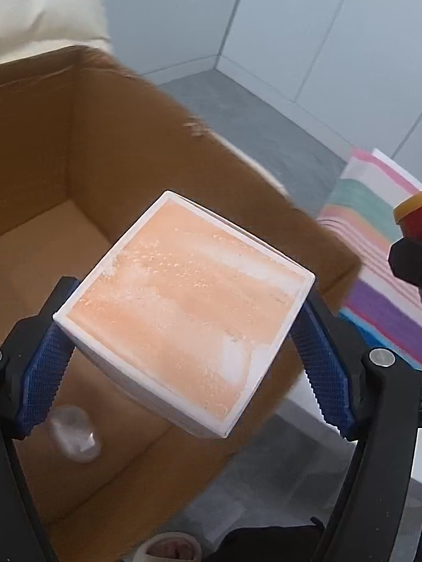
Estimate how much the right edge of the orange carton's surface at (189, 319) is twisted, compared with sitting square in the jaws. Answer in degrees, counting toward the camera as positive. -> -3
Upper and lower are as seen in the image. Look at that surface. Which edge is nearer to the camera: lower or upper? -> lower
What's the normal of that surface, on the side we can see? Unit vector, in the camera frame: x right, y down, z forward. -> [0.13, -0.36, -0.92]
